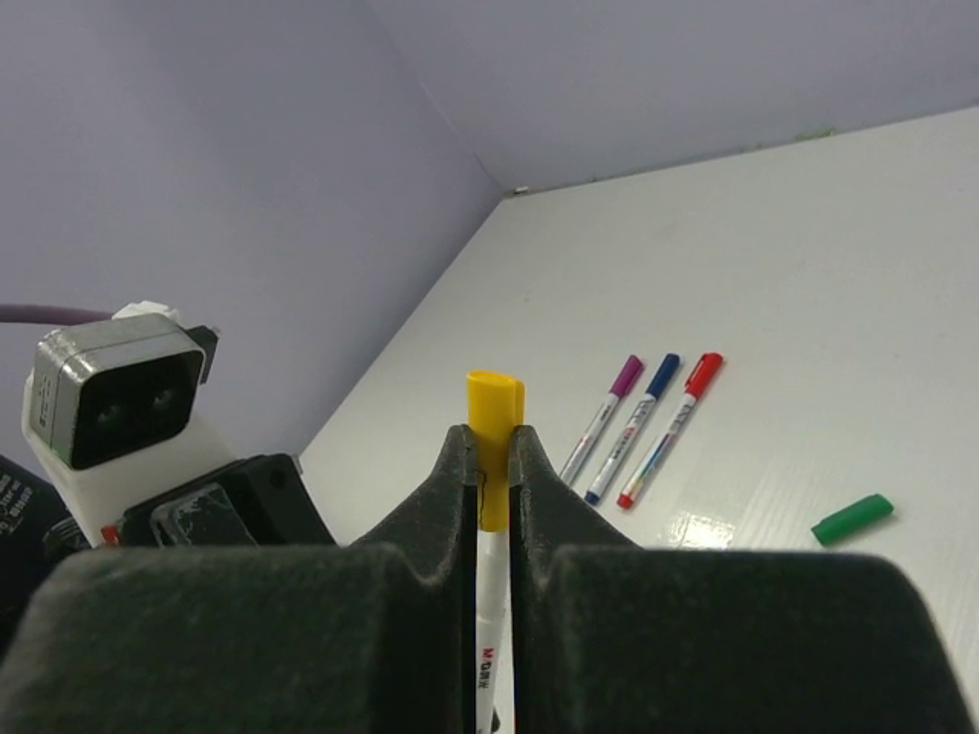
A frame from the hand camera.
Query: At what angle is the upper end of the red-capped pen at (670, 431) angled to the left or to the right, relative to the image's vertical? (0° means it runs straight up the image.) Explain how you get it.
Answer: Ends: upper (717, 353); lower (623, 508)
Result: 31 degrees to the right
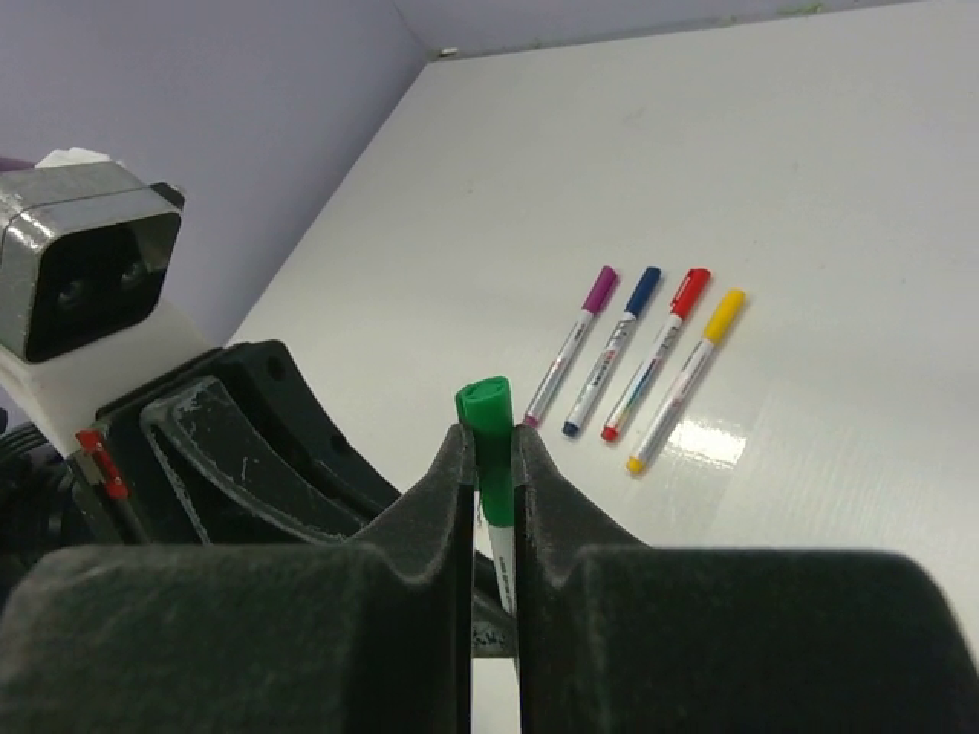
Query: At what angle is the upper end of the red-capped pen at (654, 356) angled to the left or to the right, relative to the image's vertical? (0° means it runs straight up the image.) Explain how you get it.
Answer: Ends: upper (703, 267); lower (607, 442)
Result: 29 degrees to the right
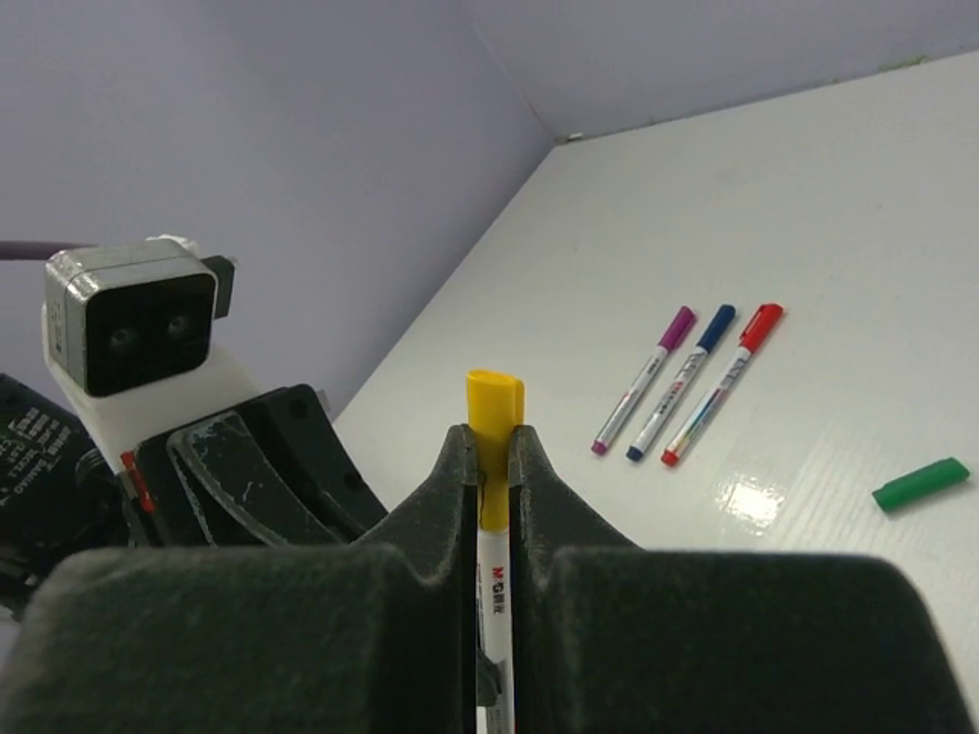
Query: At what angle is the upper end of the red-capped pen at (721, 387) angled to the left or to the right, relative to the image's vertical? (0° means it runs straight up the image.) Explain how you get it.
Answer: Ends: upper (776, 304); lower (668, 466)
Result: 34 degrees to the right
